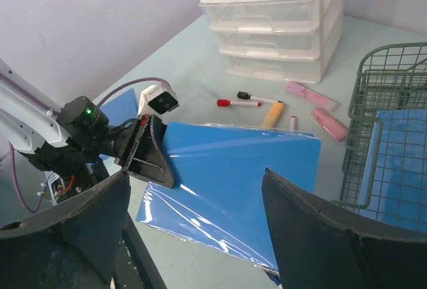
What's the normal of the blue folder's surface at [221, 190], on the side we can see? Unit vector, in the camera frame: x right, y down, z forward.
(-0.35, -0.33, -0.88)
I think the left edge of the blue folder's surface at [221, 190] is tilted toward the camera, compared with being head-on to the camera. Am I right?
no
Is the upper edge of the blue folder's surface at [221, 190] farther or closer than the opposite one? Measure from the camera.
farther
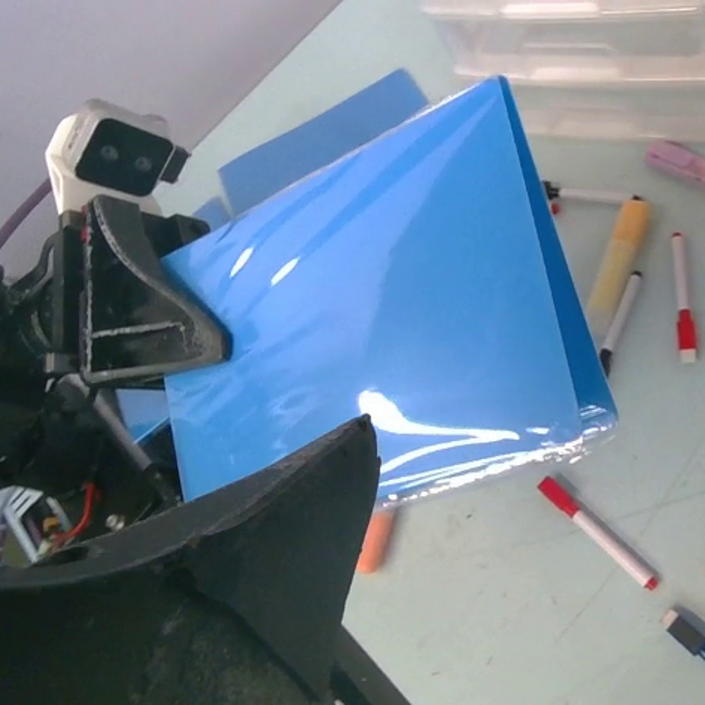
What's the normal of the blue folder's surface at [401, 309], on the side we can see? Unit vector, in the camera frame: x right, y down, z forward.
(-0.67, -0.10, -0.74)
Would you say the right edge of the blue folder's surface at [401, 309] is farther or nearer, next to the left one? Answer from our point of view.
nearer
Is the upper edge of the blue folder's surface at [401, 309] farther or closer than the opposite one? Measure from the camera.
farther
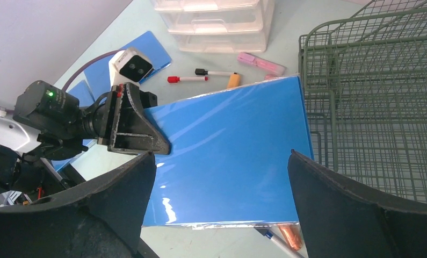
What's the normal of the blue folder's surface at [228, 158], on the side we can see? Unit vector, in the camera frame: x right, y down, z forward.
(-0.40, -0.21, -0.89)
